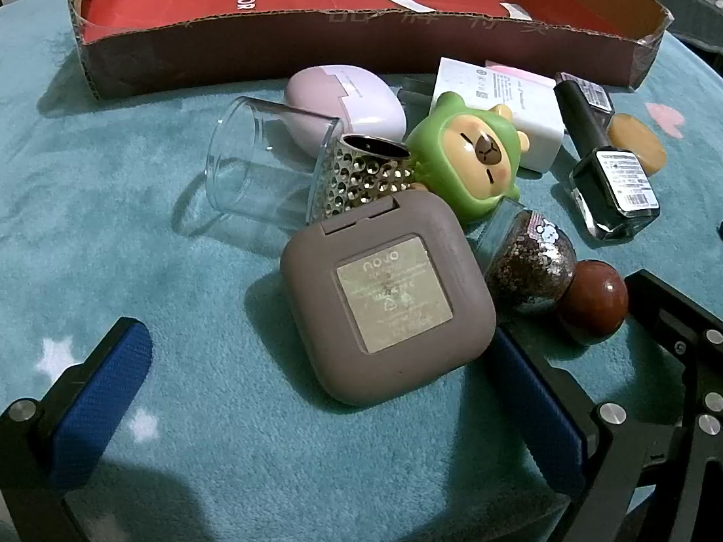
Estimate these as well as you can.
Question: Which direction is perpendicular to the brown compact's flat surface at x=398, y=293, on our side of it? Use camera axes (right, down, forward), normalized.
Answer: x=0.07, y=-0.16, z=-0.98

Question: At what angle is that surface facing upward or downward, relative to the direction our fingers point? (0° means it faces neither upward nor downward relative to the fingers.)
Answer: 33 degrees up

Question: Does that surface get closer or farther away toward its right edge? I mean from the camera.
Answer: farther away

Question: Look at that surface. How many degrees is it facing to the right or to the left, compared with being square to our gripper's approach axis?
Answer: 3 degrees left

